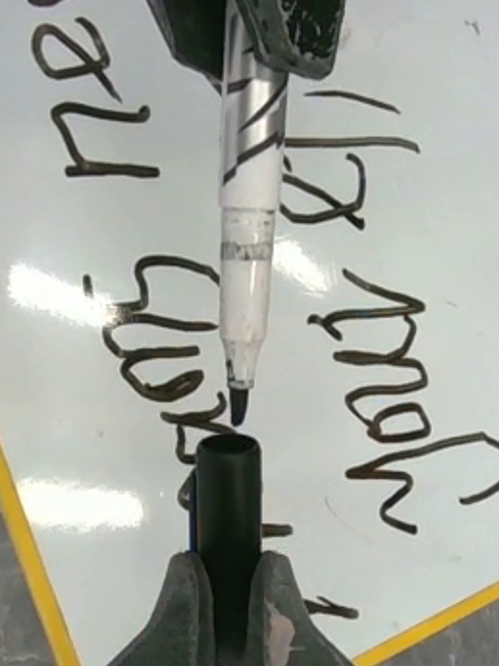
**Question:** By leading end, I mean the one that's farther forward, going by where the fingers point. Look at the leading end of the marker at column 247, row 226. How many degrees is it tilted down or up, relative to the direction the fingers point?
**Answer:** Up by 59 degrees.

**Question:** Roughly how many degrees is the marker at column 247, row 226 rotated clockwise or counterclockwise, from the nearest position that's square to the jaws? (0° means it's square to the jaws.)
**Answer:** Clockwise by 4 degrees.

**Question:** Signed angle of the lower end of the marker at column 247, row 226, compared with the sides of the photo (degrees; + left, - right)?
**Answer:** 3

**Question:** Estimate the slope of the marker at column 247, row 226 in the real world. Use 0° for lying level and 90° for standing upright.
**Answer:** 8 degrees.

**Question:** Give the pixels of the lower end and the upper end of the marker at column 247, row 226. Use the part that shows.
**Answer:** column 238, row 424 and column 258, row 1

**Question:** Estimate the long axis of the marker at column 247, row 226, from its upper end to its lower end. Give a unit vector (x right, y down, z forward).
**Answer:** [-0.05, 0.98, 0.19]

